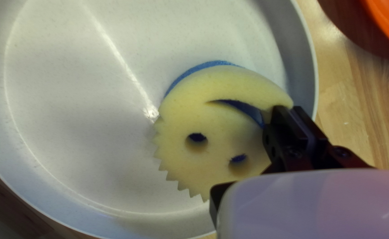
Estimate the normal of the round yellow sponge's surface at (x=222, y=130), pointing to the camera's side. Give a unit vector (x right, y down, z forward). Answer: (-0.04, 0.45, -0.89)
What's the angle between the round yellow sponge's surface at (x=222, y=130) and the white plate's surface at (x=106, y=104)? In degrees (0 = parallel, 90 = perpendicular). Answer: 7°.
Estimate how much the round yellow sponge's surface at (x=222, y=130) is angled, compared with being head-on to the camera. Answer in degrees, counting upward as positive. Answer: -30
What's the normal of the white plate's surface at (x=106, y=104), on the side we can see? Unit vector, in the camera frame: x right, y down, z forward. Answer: (0.08, 0.41, -0.91)
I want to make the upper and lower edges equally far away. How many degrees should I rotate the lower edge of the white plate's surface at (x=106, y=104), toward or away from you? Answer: Turn it 22° toward me.
